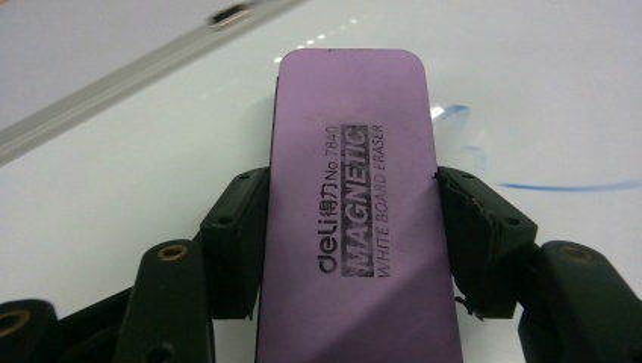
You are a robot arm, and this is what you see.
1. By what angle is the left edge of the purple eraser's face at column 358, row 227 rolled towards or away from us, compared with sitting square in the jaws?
0°
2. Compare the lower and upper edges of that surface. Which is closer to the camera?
lower
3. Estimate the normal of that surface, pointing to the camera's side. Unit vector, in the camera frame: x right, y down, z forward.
(0.00, -0.36, -0.93)
